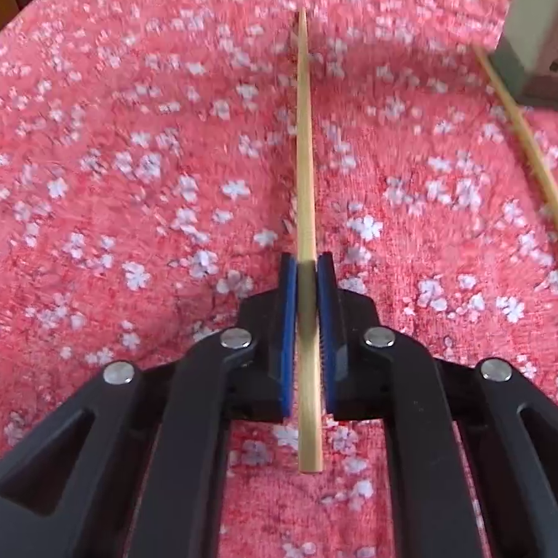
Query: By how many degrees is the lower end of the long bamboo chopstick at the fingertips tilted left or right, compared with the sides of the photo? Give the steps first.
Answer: Ends: lower 311,472; upper 301,9
Result: 1° right
